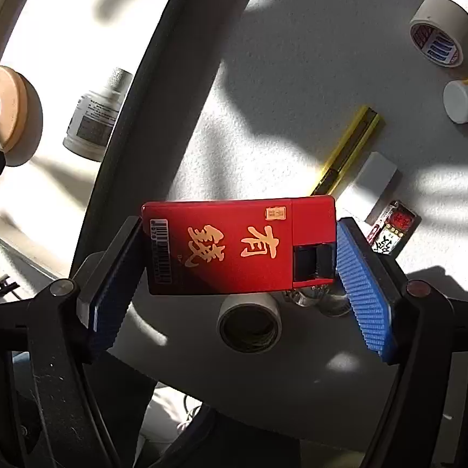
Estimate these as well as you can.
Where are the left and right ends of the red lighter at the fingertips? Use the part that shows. <142, 250> and <337, 239>
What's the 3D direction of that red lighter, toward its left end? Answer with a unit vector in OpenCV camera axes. [-1.00, 0.05, 0.00]
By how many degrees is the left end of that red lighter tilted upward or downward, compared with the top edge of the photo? down by 3°
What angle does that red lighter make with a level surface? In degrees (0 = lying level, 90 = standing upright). 5°
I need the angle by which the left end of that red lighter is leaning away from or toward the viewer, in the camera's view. toward by 1°
